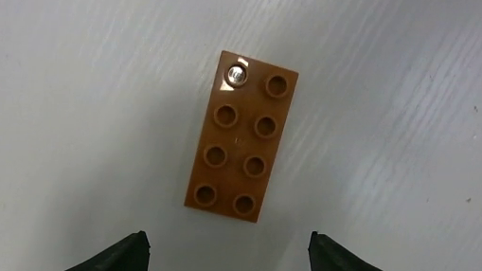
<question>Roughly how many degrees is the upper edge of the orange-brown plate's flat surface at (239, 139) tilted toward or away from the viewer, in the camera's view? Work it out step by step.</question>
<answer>Normal (right, down, forward): [0.03, 0.06, -1.00]
Result: toward by 4°</answer>
